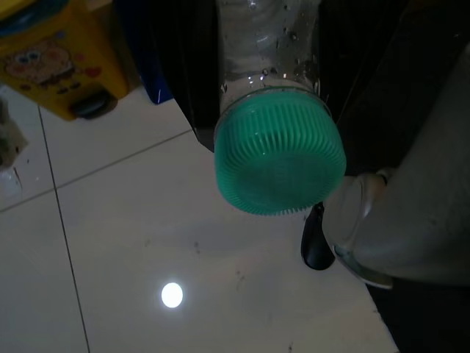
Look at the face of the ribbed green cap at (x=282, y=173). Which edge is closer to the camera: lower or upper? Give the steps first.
Normal (right, down, forward): [0.05, 0.72, -0.69]
Result: upper
